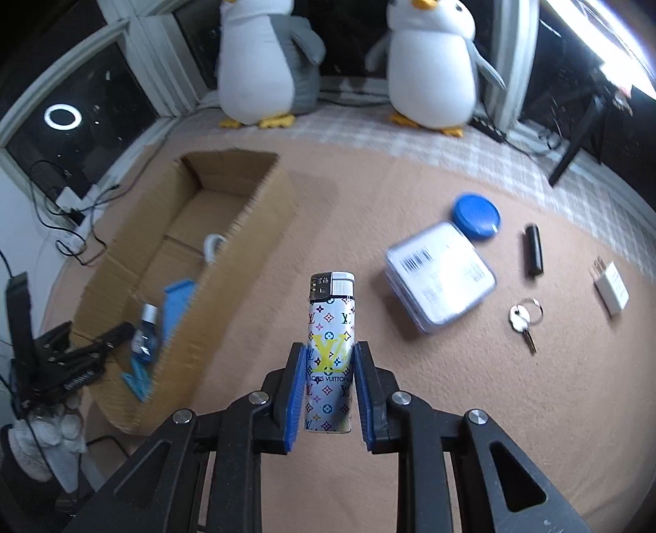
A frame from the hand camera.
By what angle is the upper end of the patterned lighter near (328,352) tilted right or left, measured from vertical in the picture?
0°
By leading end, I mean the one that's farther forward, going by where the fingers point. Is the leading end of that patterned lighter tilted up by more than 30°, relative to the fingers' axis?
yes
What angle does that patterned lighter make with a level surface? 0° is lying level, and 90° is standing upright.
4°
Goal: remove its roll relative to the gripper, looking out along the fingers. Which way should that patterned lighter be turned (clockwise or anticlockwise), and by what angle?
0°
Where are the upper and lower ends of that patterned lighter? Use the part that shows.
(328,271) and (328,432)
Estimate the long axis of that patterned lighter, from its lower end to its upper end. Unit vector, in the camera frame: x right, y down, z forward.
[0.00, -0.91, 0.41]
